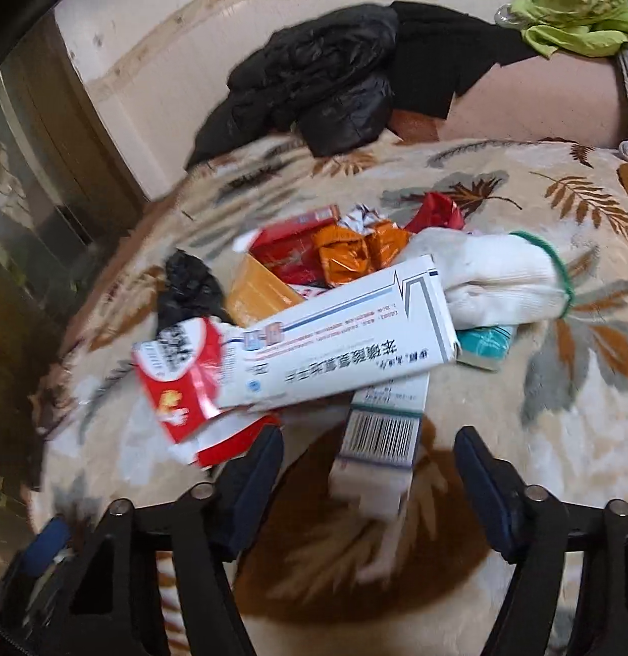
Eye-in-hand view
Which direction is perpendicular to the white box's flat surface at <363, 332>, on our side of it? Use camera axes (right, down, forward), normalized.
x=-0.51, y=-0.23, z=-0.83
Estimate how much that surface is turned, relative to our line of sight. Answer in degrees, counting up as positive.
13
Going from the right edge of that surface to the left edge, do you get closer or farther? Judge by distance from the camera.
Farther
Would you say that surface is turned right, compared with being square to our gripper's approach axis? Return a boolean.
False
